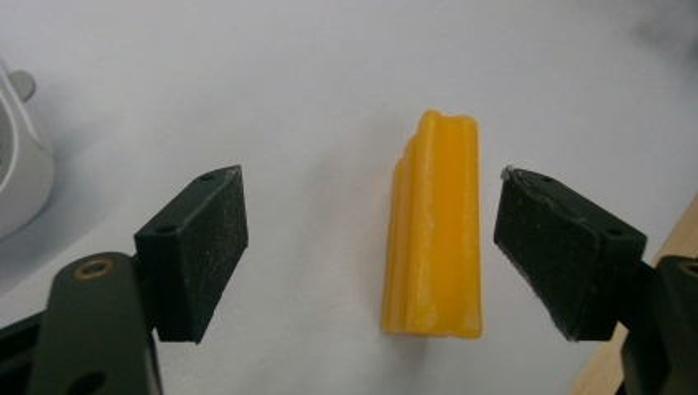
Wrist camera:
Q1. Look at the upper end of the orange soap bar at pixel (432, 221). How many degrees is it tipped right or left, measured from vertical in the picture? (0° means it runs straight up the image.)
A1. Right by 1 deg.

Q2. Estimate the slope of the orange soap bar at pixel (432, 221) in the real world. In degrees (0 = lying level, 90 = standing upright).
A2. 1 deg.

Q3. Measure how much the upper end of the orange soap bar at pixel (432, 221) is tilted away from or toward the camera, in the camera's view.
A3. Away by 19 deg.

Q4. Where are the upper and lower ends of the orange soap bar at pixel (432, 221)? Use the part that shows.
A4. (434, 110) and (430, 336)

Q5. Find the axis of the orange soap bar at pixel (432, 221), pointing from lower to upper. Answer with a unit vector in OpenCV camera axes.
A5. [0.09, -0.93, 0.35]

